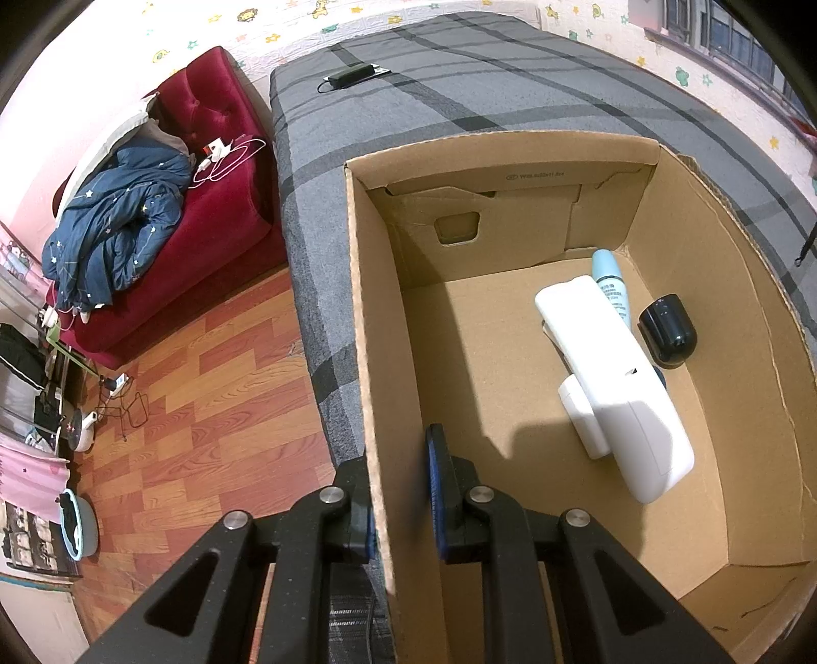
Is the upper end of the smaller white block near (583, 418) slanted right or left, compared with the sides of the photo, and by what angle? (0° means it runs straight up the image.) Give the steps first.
Ends: upper (563, 379); lower (601, 458)
Result: left by 26 deg
